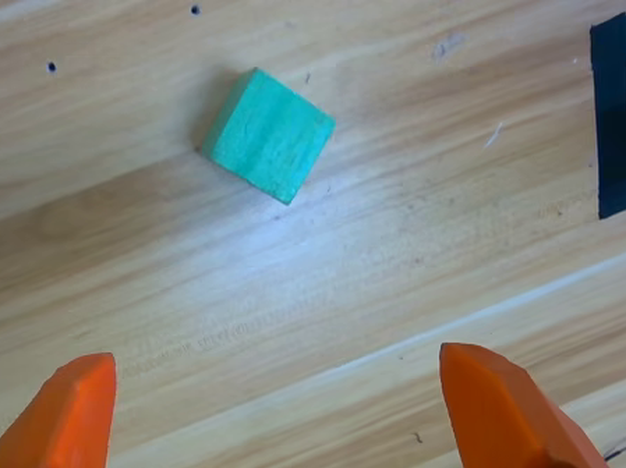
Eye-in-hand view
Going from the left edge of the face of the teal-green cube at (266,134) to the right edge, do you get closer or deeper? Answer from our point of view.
deeper
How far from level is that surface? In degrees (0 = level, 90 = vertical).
2°
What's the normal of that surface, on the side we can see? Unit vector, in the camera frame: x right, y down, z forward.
(0.29, 0.17, -0.94)
